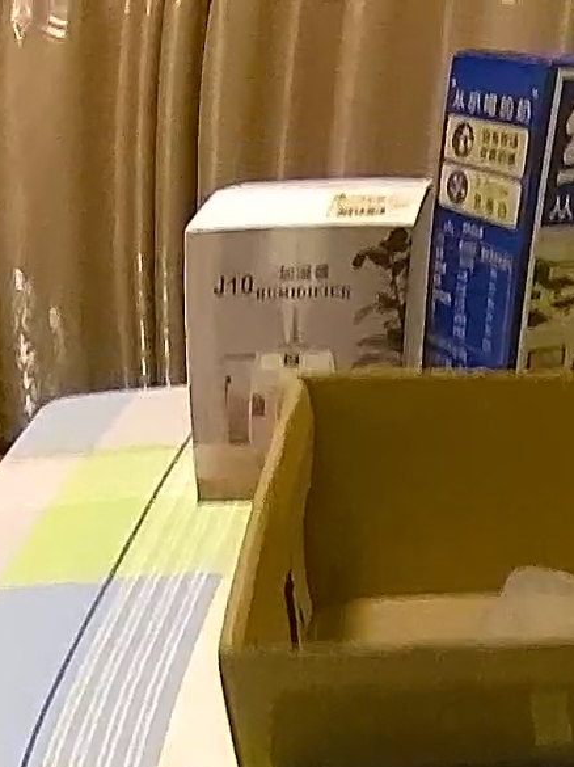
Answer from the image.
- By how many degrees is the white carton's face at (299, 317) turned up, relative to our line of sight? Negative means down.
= -18
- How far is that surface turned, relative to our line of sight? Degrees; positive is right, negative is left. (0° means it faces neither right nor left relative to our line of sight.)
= -11
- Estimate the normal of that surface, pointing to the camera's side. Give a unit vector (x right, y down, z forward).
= (-0.19, 0.36, -0.91)
